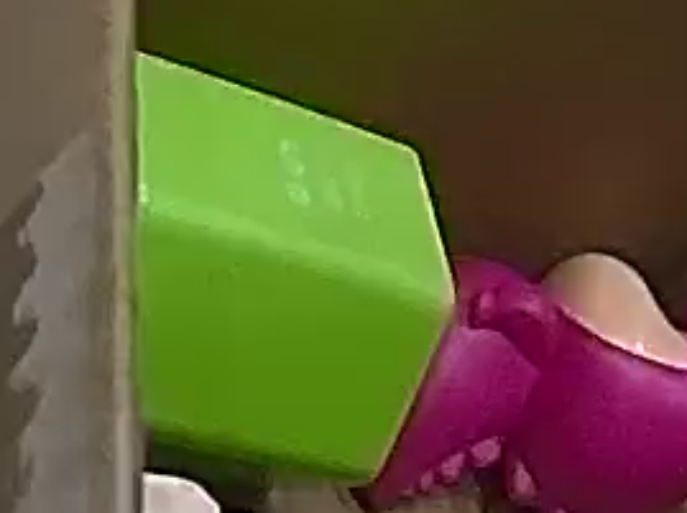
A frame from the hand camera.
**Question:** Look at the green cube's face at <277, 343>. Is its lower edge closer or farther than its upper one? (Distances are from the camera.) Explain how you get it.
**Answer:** Normal (right, down, forward): (0.41, 0.38, -0.83)
Result: farther

